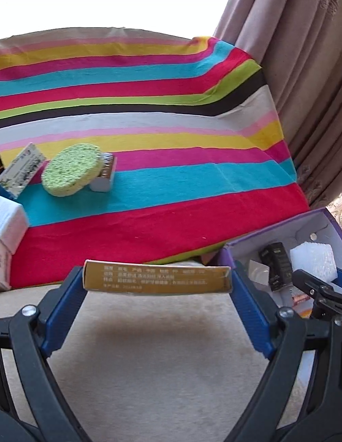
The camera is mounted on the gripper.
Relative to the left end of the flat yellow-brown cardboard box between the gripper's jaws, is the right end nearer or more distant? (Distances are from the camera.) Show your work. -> Ends: right <232, 279>; left <82, 275>
Axis, left to right (right, down, forward): x=0.98, y=0.06, z=0.19
Result: More distant
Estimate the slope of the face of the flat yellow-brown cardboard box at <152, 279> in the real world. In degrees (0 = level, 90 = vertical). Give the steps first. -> Normal (right, down, forward): x=0.19, y=-0.33, z=-0.92
Up: x=0.26, y=-0.55, z=-0.79
Result: 15°
